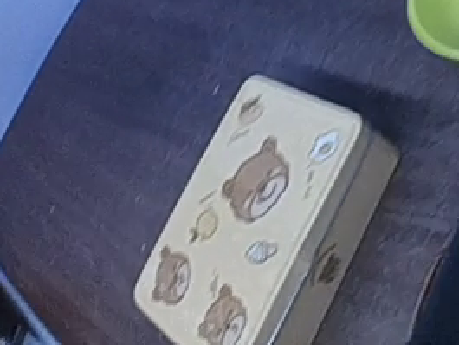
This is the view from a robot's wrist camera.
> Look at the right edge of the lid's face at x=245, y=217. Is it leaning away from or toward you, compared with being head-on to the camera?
toward me
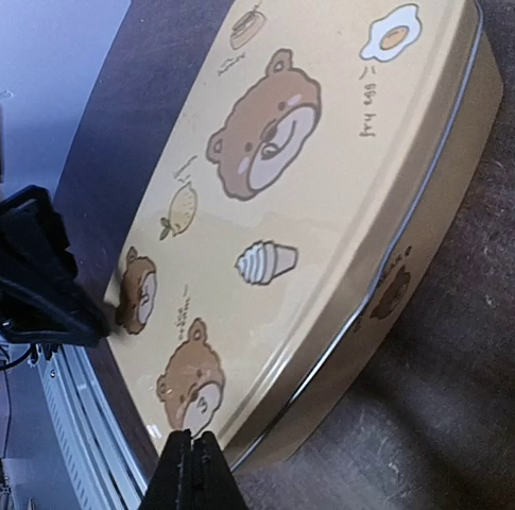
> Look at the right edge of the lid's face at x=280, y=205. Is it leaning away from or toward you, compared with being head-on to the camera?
toward me
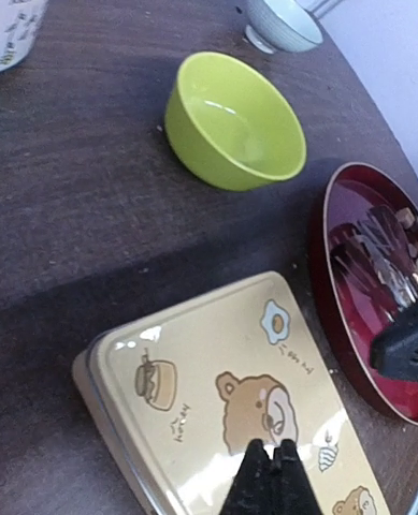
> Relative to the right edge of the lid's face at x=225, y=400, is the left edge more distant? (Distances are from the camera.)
no
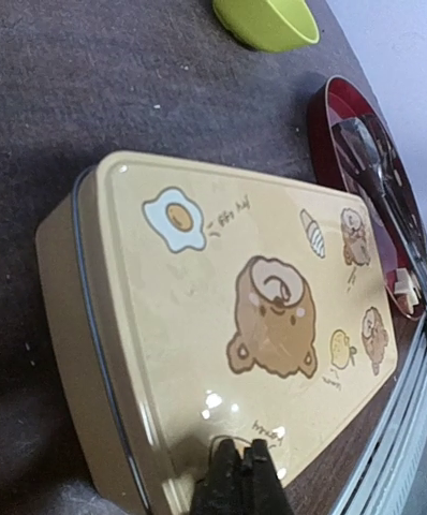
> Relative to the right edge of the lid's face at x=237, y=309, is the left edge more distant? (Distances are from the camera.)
no
